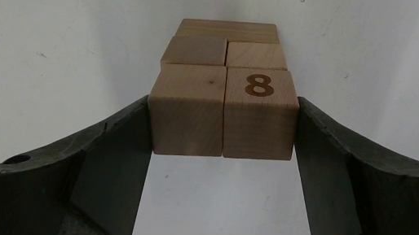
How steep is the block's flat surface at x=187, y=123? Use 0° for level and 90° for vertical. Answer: 5 degrees.
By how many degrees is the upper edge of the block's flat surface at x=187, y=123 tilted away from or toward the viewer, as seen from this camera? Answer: Toward the viewer by 35 degrees.
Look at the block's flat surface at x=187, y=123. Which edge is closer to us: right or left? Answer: The right edge.
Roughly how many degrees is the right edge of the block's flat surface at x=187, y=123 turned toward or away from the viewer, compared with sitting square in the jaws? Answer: Toward the viewer by 1 degree.
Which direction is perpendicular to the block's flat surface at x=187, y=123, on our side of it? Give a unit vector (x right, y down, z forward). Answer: [-0.10, 0.55, -0.83]
